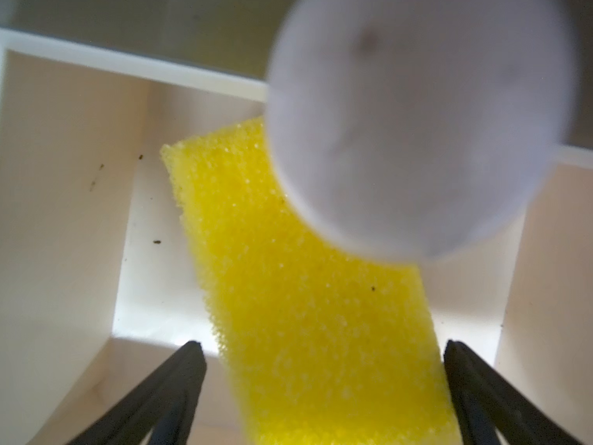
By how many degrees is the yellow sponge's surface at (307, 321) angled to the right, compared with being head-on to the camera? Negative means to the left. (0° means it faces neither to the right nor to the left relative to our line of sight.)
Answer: -2
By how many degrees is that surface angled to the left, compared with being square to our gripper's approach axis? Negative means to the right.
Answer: -3
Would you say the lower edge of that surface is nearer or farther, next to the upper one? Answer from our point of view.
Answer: Farther
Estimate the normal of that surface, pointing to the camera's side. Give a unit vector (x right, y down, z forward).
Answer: (-0.07, 0.09, -0.99)
